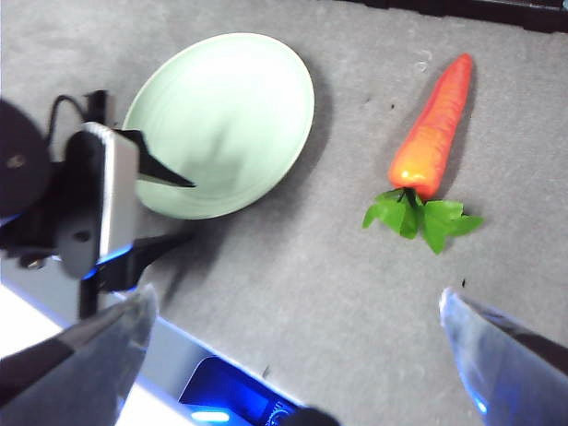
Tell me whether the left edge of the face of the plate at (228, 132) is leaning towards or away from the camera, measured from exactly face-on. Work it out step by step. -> Normal (right, down, forward): (-0.32, -0.35, -0.88)
Result: Away from the camera.
